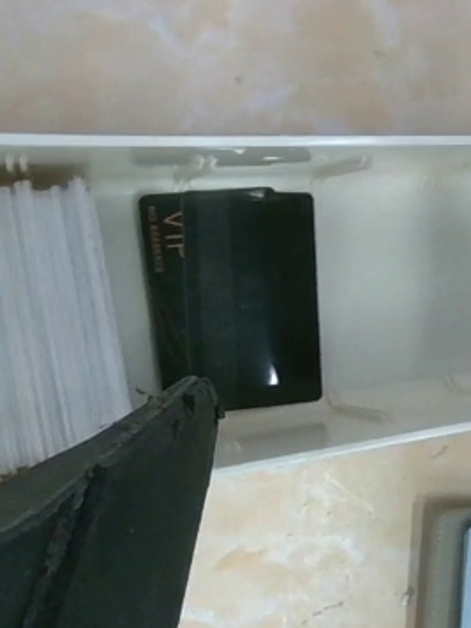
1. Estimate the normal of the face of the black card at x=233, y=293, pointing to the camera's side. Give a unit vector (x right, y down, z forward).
(0.25, 0.02, -0.97)
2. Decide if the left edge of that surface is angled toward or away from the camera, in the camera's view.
Toward
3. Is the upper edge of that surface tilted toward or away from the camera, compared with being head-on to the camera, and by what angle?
0 deg
